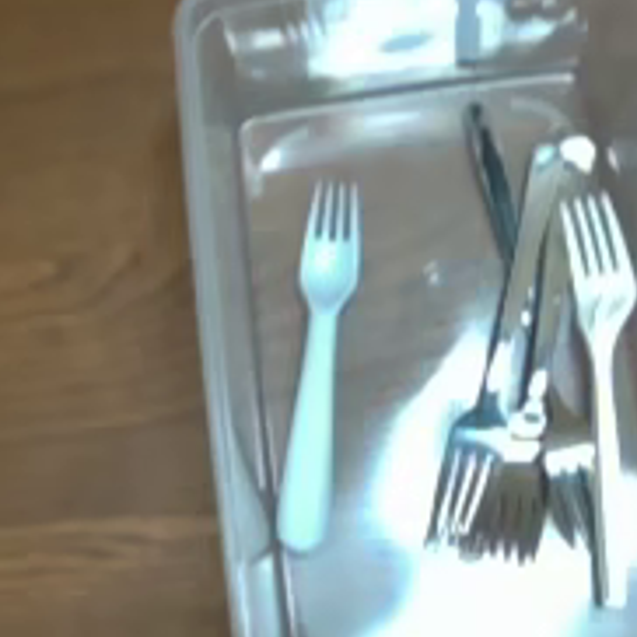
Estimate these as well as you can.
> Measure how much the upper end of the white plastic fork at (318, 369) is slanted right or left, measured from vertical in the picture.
6° right
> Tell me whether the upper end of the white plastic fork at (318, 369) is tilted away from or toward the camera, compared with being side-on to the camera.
Away
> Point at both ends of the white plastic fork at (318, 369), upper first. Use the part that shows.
(339, 182) and (298, 551)
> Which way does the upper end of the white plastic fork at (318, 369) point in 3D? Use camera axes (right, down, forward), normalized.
(0.10, -0.95, 0.29)
